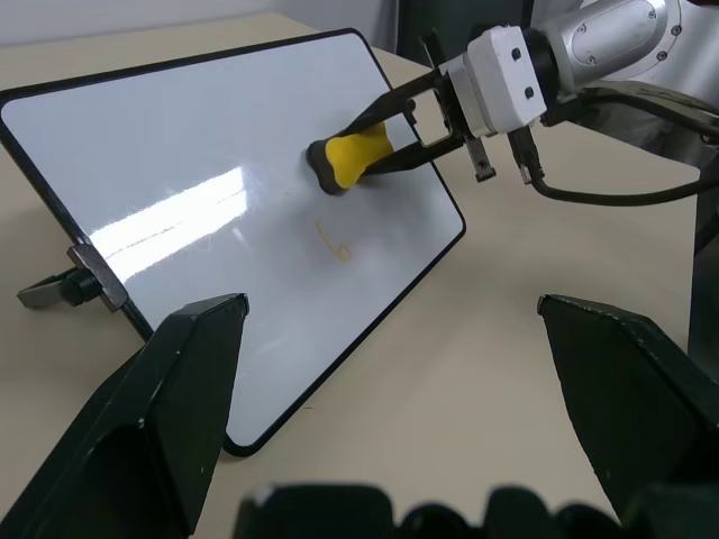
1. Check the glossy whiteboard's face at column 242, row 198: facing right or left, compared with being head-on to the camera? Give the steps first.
Normal (right, down, forward): [0.63, -0.23, -0.74]
Result: Right.
